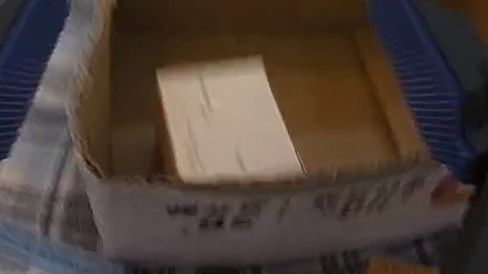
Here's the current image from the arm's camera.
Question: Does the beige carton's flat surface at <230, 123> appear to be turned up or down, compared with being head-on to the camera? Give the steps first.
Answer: Normal (right, down, forward): x=0.13, y=-0.49, z=-0.86
Result: up

